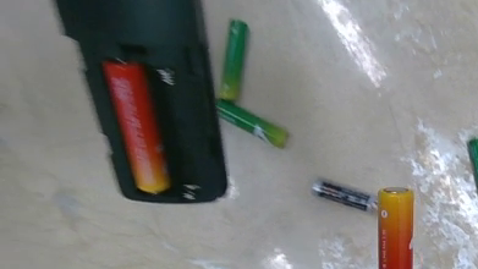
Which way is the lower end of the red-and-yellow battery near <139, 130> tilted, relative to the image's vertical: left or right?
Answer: Right
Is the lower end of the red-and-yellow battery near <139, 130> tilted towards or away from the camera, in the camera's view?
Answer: Away from the camera
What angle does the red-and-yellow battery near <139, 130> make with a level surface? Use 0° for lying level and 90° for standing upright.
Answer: 29°
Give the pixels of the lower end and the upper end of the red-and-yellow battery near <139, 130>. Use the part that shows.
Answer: <154, 193> and <122, 61>
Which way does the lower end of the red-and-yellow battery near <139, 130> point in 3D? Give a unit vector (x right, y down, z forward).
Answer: (0.08, 0.92, 0.38)
